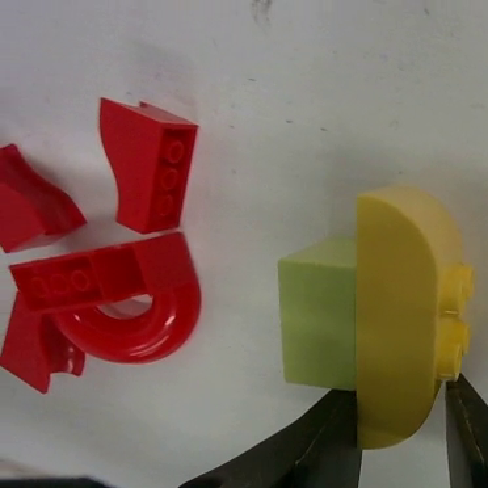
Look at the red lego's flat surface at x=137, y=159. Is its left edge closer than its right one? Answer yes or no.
No
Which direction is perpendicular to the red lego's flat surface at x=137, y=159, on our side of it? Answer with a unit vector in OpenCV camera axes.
x=-0.50, y=0.18, z=-0.85
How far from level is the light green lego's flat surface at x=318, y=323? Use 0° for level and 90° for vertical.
1°
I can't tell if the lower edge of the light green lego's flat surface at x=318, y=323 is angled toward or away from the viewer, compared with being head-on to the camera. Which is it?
Away from the viewer
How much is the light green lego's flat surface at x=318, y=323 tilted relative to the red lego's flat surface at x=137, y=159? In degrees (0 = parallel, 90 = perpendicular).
1°
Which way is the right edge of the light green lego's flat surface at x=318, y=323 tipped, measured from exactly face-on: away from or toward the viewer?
Toward the viewer
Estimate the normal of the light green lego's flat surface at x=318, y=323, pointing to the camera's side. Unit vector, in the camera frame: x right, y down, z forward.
x=-0.50, y=0.20, z=-0.84
